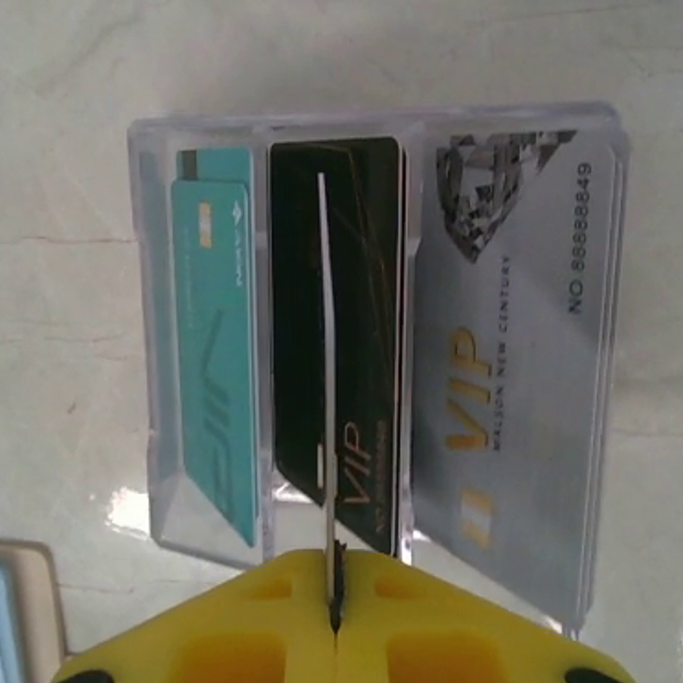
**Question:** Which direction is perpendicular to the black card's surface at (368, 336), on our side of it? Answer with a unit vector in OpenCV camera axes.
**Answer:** [-0.62, 0.18, -0.76]

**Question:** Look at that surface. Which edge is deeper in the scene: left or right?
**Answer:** The left edge.

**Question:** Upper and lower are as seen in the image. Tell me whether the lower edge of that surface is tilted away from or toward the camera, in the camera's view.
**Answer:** Away from the camera.

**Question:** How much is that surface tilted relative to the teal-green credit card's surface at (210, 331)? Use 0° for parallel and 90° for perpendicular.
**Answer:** 19°.

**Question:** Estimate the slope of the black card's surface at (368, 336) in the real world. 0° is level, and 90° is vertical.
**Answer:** 24°.

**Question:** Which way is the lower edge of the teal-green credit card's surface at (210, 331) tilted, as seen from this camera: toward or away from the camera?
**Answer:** Away from the camera.

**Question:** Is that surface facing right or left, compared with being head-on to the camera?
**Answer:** Left.

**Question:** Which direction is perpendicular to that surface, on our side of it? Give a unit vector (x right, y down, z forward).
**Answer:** [-0.84, 0.12, -0.53]

